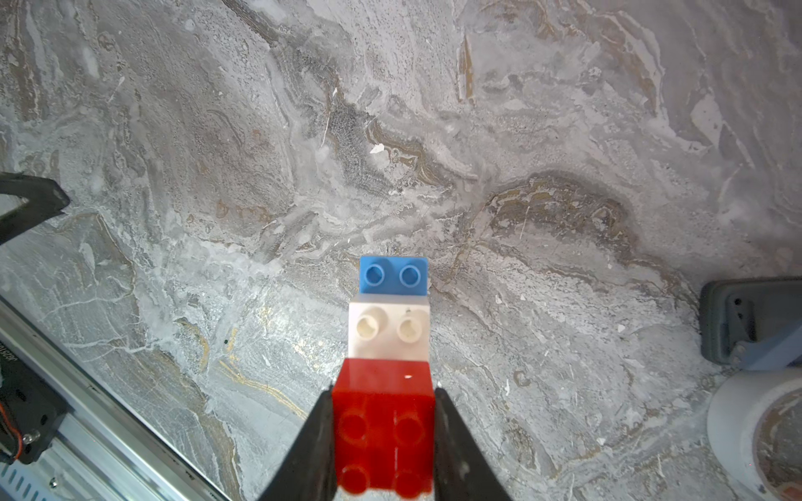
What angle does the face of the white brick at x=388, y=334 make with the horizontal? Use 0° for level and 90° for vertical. 5°.
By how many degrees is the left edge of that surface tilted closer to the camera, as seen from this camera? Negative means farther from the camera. -6
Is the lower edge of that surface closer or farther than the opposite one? Farther.
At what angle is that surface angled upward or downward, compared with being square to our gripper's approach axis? 21° up.
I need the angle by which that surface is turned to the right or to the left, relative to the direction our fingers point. 6° left.
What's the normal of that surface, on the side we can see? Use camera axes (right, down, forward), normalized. [-0.04, 0.10, -0.99]
